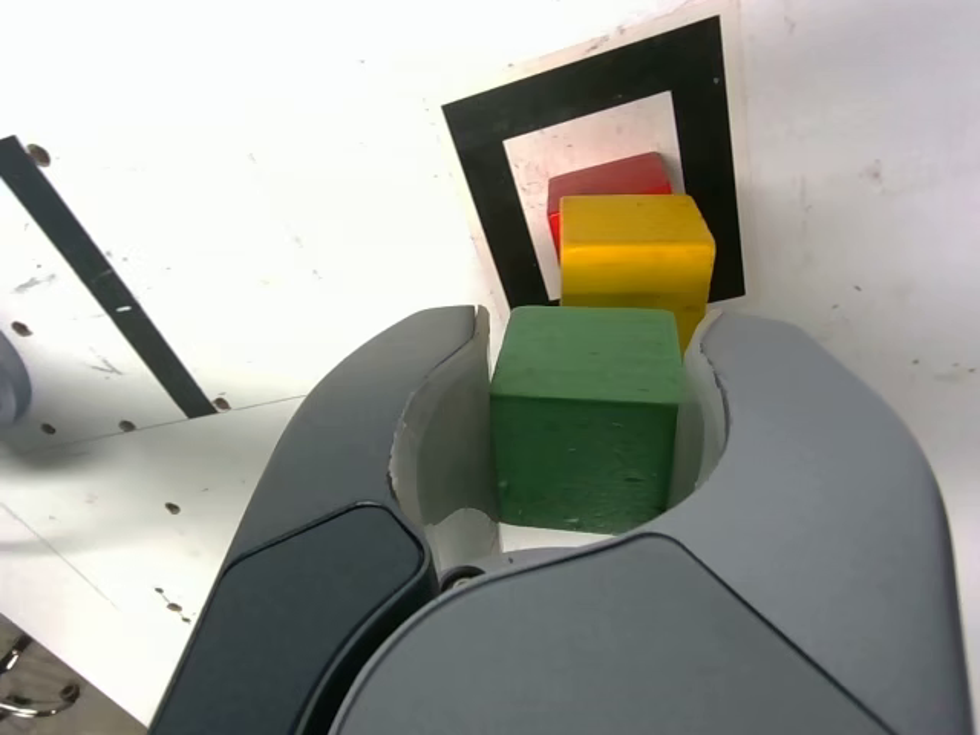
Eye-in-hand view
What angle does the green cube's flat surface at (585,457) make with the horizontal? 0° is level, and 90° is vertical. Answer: 9 deg.
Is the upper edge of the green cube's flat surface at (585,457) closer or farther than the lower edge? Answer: Closer.
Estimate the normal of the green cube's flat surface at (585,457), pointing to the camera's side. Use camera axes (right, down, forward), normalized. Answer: x=-0.15, y=0.46, z=-0.88
